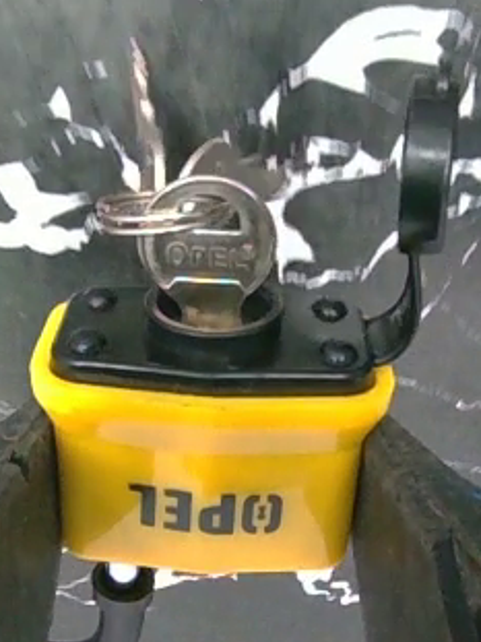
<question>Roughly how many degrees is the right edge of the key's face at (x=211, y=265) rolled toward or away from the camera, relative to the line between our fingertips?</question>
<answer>3 degrees away</answer>
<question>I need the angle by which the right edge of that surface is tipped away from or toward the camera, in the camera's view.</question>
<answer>2 degrees away</answer>
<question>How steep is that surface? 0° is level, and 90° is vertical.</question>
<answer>5 degrees</answer>
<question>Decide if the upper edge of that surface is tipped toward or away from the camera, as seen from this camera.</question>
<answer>toward</answer>
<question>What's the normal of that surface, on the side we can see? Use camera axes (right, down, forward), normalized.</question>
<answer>(0.07, 0.33, -0.94)</answer>
